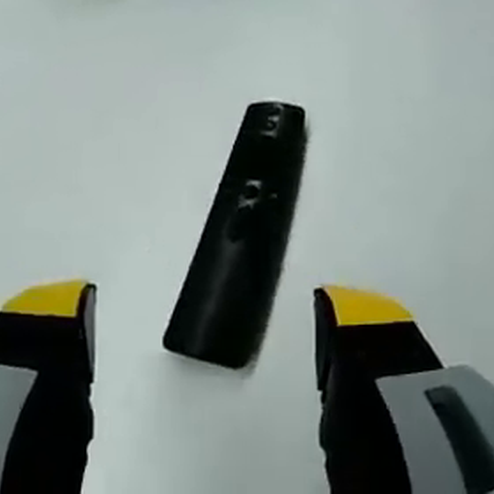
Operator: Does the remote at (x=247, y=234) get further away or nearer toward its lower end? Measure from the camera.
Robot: Nearer
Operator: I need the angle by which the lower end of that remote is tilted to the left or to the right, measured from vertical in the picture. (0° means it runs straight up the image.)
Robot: Left by 16°
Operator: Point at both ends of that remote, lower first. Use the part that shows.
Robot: (x=206, y=363) and (x=281, y=101)
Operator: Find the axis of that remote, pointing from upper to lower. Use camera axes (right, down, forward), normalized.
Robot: (-0.24, 0.90, -0.36)
